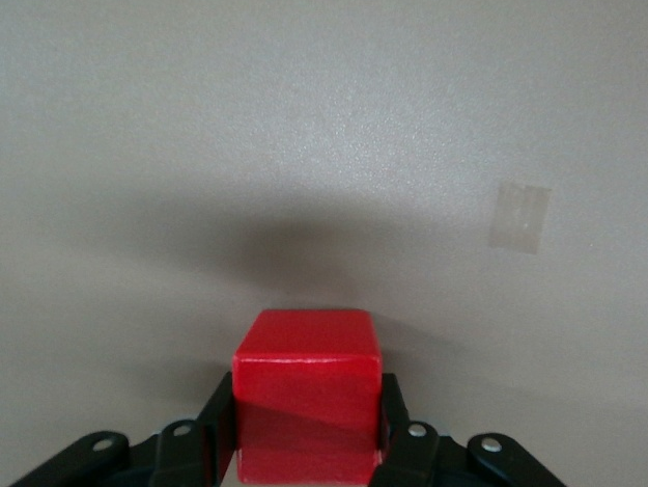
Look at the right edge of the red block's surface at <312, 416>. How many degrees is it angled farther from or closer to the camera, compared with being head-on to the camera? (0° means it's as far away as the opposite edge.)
3° closer to the camera

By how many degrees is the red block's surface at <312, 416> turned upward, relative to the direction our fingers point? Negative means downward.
-1

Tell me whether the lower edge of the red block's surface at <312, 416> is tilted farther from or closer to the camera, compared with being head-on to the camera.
Farther from the camera

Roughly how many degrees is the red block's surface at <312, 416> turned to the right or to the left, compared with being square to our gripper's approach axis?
0°

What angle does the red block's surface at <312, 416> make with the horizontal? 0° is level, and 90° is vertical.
2°

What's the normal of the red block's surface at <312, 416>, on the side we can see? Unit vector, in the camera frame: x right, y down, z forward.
x=-0.02, y=0.11, z=-0.99

